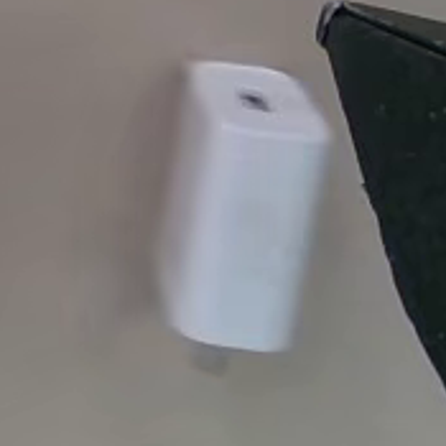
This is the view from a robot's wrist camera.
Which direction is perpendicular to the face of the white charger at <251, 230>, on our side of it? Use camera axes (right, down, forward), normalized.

x=0.17, y=0.48, z=-0.86

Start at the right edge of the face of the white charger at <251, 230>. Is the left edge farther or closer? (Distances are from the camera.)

Closer.

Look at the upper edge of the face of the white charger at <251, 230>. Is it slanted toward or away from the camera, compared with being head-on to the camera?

Toward.

